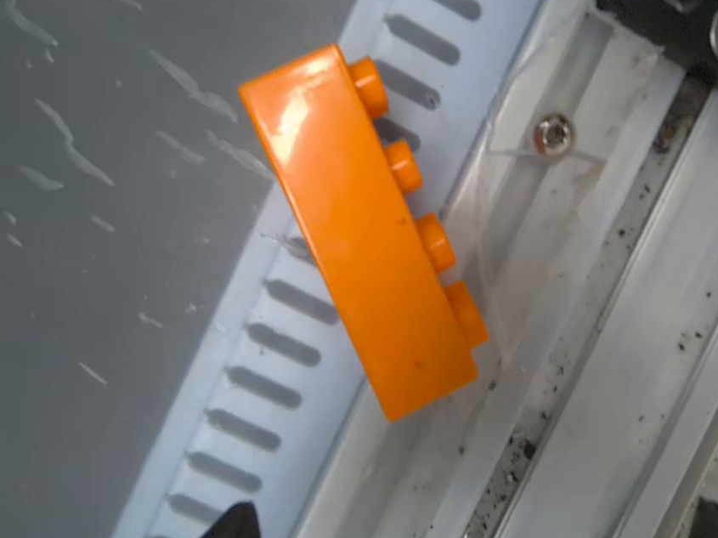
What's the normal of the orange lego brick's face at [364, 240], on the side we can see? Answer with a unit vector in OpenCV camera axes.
(-0.07, 0.21, -0.98)
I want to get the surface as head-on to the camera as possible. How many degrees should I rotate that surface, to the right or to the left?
Turn it 3 deg right
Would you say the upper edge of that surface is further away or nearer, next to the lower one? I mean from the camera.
Nearer
